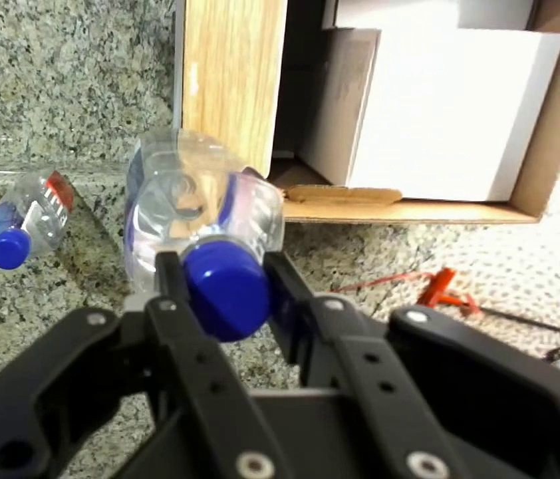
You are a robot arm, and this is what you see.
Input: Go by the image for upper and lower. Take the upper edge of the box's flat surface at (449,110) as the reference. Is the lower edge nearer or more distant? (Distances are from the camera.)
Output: More distant.
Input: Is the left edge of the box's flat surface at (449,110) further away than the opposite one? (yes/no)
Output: No.
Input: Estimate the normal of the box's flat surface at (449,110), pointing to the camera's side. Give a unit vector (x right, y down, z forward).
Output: (0.24, 0.37, -0.90)
